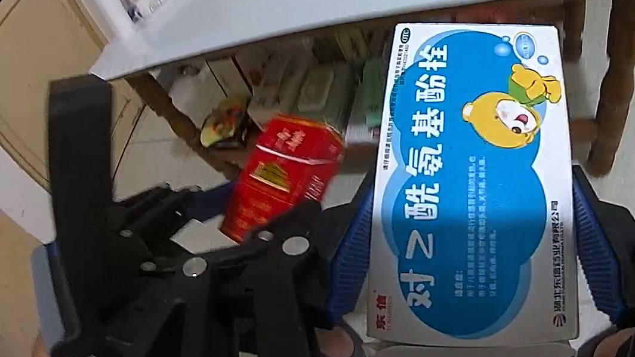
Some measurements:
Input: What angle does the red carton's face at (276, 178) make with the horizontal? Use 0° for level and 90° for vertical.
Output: 6°.
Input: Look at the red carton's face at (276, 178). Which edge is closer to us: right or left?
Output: The right edge.
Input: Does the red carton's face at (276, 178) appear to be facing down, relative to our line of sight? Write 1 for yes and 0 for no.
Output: 0
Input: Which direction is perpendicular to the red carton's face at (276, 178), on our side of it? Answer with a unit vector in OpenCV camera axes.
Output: [-0.54, -0.38, -0.75]
